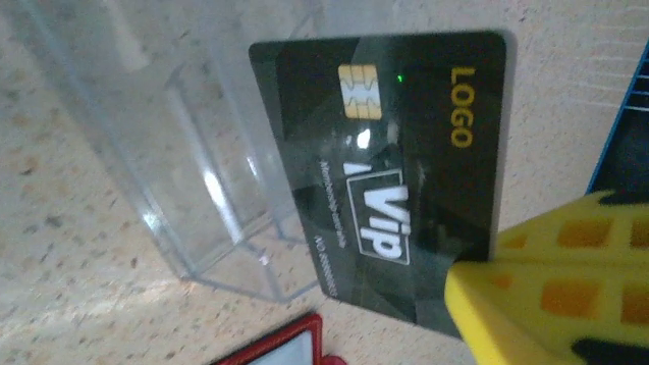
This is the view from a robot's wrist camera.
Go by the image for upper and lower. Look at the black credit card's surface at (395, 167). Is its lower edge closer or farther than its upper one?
Farther.
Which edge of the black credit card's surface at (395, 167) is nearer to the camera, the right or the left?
Right.
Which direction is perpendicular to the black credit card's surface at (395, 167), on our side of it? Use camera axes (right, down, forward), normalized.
[-0.51, 0.52, -0.69]
